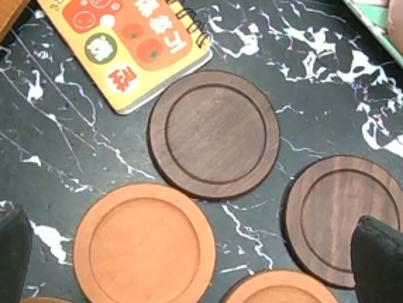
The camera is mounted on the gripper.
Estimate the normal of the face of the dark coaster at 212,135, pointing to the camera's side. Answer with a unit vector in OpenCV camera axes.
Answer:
x=0.14, y=-0.23, z=-0.96
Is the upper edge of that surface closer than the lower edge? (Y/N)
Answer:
N
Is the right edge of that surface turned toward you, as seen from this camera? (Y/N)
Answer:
N
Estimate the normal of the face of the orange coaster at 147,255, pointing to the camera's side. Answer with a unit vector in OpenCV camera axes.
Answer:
x=0.15, y=-0.23, z=-0.96
